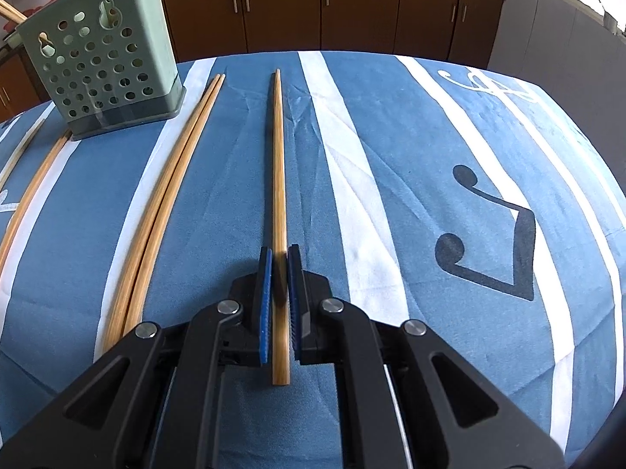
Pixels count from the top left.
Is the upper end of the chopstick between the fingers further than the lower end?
Yes

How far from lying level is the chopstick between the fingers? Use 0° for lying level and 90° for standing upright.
1°

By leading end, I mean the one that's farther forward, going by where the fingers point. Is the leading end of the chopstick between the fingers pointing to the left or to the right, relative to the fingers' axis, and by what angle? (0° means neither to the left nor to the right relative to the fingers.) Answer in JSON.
{"direction": "left", "degrees": 1}

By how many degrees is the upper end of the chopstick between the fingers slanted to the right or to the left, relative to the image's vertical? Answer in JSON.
{"direction": "left", "degrees": 1}

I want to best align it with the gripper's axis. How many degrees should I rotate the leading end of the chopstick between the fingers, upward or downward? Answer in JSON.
{"turn": "down", "degrees": 34}

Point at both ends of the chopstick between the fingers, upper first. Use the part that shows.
277,69 and 281,385

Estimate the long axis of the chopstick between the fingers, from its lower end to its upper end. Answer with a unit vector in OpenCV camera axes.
[-0.08, -0.86, 0.51]

